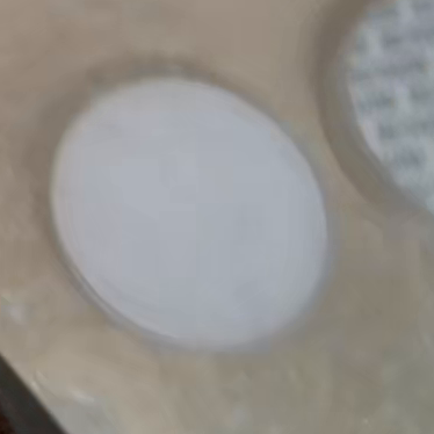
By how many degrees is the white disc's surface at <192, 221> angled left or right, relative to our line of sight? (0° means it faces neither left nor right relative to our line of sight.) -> Right by 13°
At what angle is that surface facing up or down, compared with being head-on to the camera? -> Up by 8°
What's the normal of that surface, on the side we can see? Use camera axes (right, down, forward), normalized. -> x=0.24, y=-0.14, z=-0.96
